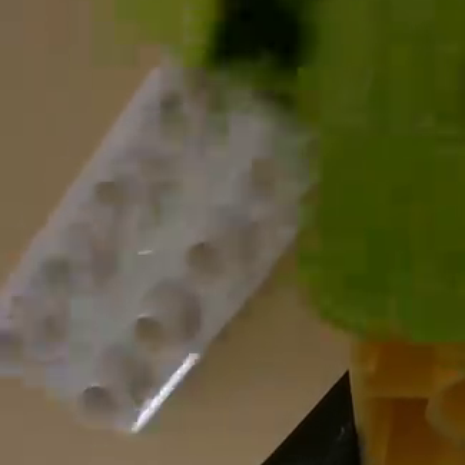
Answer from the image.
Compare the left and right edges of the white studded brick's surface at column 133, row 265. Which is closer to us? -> right
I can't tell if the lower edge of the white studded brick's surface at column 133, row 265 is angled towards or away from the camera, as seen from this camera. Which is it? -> away
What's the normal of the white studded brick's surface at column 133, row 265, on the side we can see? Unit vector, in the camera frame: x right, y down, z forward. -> [-0.33, 0.35, -0.88]
